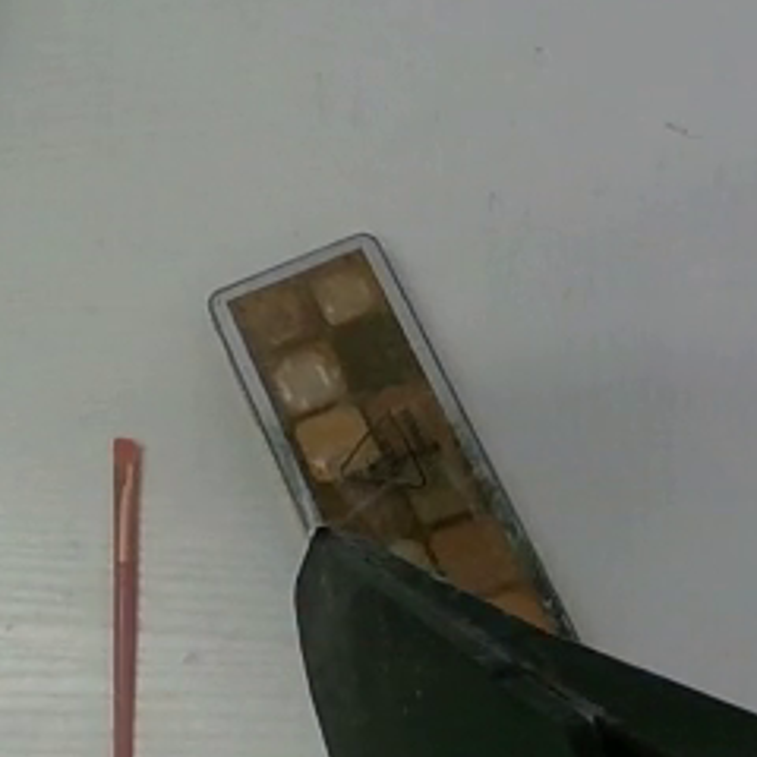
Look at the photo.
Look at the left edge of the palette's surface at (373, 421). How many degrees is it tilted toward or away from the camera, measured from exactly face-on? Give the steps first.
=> Normal (right, down, forward): x=0.05, y=-0.31, z=-0.95
Result: Toward by 3 degrees
